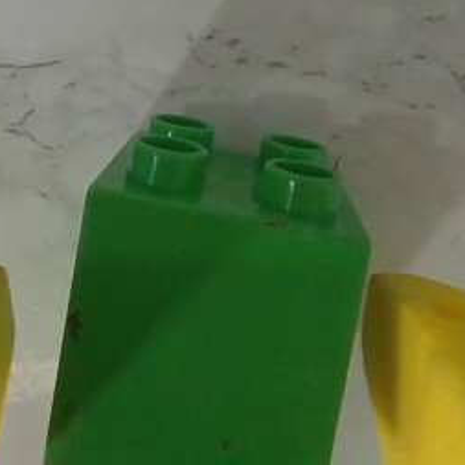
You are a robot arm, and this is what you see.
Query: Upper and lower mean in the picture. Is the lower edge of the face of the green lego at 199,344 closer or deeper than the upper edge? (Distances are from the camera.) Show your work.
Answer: Normal (right, down, forward): [-0.01, 0.34, -0.94]
Result: Deeper
